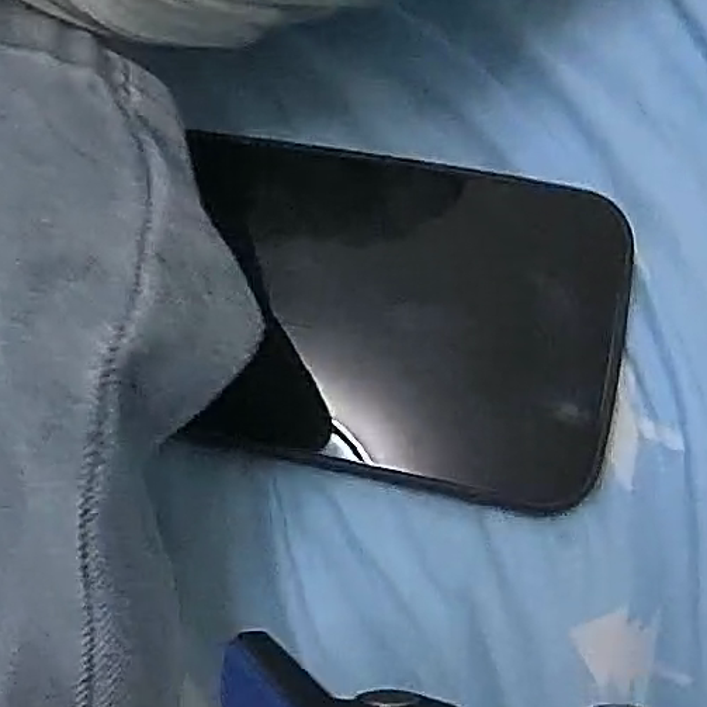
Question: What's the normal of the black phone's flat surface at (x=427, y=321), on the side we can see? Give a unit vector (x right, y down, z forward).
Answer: (-0.07, -0.22, -0.97)

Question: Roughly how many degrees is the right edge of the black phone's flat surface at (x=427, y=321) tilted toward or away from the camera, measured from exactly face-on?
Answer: 0 deg.

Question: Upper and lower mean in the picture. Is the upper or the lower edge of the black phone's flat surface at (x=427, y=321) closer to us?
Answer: The lower edge.

